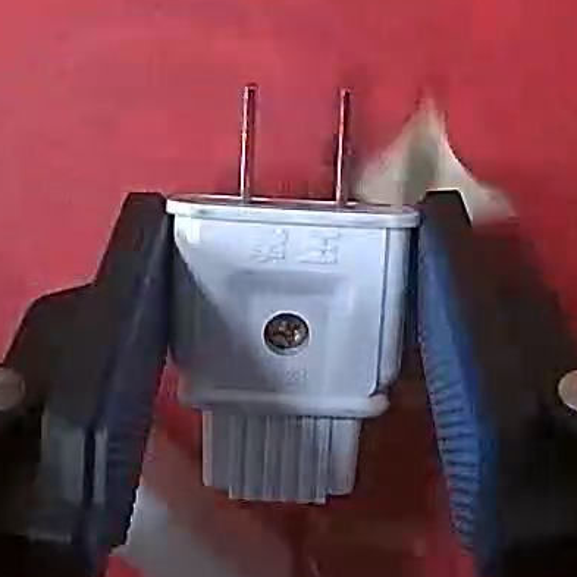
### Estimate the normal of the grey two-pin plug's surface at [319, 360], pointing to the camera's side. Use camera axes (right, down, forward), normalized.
(-0.05, 0.25, -0.97)

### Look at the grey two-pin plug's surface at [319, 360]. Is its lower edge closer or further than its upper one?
Further.

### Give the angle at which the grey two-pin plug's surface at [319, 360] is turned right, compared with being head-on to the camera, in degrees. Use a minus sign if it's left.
-1

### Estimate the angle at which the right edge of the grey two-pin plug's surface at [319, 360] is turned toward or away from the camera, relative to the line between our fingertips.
Toward by 3 degrees.

